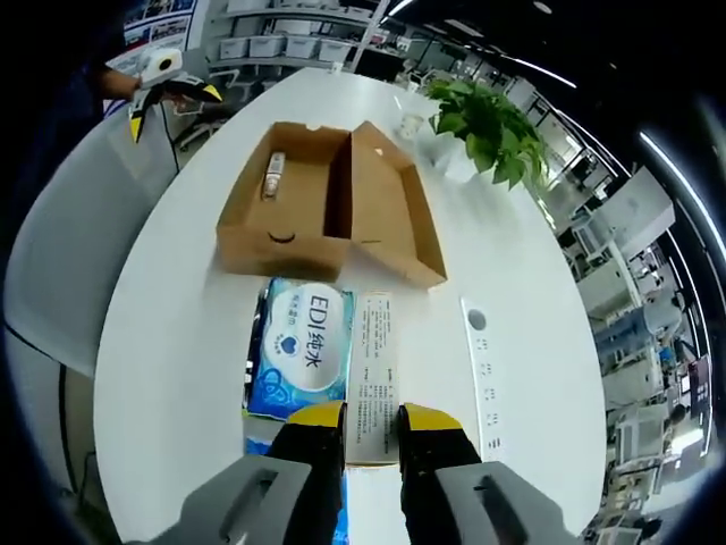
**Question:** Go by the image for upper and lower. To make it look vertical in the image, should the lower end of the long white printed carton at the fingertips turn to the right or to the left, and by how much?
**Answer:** Turn it to the right by 2 degrees.

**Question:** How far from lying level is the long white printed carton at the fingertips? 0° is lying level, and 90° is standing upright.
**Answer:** 16 degrees.

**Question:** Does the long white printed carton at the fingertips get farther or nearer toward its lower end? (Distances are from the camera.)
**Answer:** Nearer.

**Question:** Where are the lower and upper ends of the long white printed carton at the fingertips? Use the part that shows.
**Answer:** (370, 468) and (376, 292)

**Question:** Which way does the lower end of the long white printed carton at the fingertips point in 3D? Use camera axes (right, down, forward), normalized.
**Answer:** x=-0.06, y=0.63, z=-0.78

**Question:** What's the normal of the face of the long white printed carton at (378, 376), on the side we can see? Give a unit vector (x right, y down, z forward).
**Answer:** x=0.04, y=-0.78, z=-0.62

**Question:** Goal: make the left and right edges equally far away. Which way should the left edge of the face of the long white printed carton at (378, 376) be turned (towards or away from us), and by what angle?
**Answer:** Turn it away from us by 5 degrees.

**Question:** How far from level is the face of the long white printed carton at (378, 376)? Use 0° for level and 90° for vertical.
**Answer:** 23 degrees.

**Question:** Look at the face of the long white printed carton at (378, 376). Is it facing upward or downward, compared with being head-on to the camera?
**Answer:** Upward.

